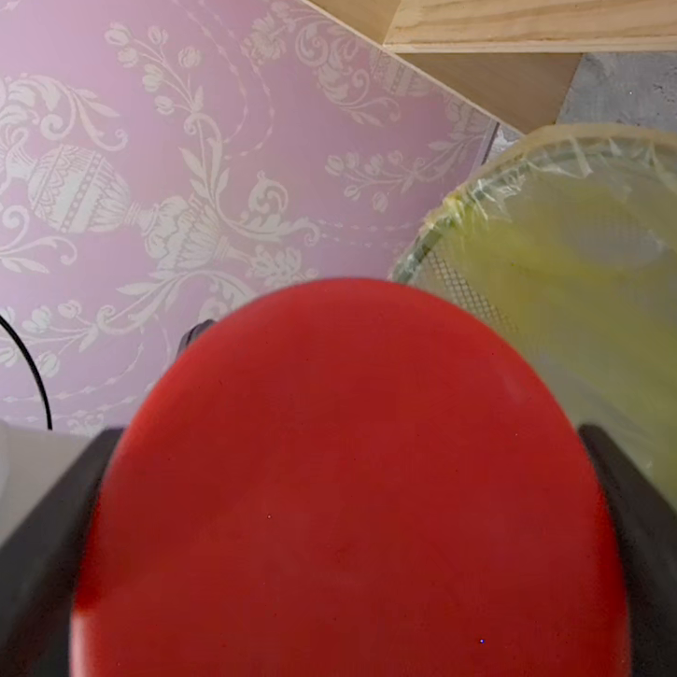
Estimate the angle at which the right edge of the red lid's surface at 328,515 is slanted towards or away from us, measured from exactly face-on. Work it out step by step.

Normal (right, down, forward): [0.01, -0.24, -0.97]
Result: 0 deg

